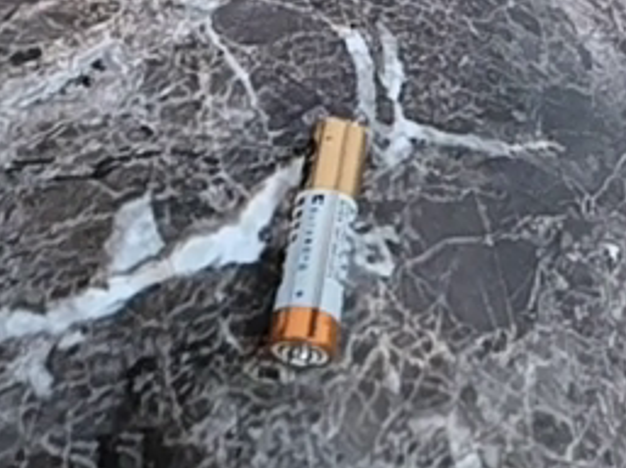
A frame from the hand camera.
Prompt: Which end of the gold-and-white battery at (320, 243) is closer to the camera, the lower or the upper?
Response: The lower end

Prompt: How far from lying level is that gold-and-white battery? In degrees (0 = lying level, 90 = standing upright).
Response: 1 degree

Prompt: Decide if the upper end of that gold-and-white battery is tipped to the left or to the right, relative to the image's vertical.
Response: To the right

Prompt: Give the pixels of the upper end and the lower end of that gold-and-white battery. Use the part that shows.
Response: (343, 119) and (299, 367)

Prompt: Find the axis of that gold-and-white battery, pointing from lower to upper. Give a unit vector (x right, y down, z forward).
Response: (0.14, -0.82, 0.55)

